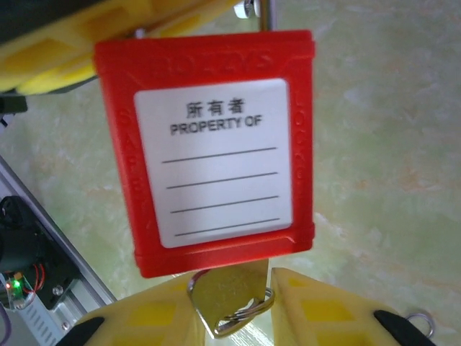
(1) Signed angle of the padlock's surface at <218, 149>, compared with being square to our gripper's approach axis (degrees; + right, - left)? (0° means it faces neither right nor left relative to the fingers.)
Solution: 11
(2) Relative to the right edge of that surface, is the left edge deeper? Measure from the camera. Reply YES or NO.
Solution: NO
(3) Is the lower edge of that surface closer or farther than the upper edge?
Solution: farther
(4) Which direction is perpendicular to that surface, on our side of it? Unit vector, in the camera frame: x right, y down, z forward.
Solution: x=0.18, y=0.27, z=-0.95
